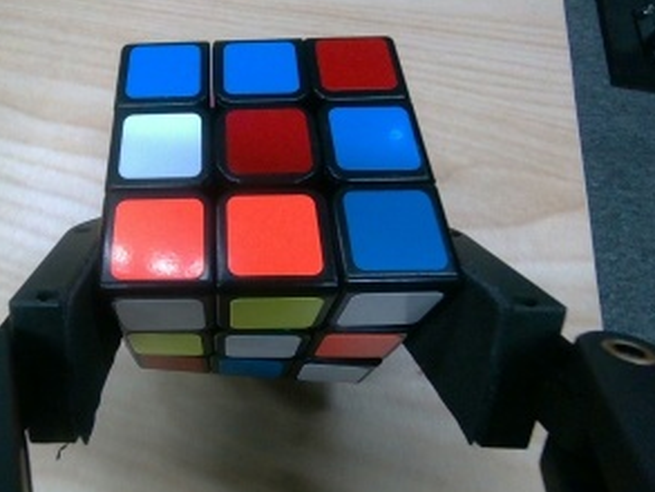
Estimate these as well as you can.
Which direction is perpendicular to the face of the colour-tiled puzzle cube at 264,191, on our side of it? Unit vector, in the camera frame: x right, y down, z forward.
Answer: (0.18, -0.39, -0.90)
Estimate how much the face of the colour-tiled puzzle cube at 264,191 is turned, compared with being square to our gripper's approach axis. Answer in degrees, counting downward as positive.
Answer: -43
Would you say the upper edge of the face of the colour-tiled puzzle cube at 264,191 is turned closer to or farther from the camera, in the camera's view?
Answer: Farther.
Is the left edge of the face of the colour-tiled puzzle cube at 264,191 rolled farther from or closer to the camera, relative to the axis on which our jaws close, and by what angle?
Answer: Farther by 2 deg.
